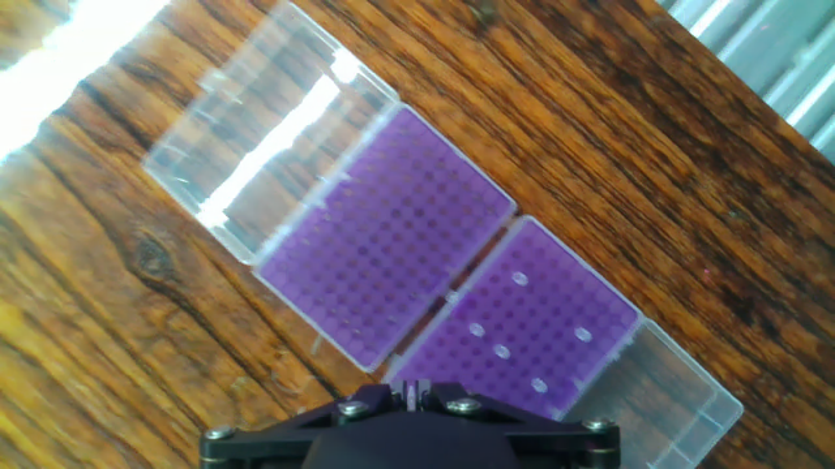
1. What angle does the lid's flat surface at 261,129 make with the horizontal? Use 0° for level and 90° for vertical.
2 degrees
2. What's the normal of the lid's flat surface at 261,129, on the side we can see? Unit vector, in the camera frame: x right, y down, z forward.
[-0.01, 0.00, -1.00]
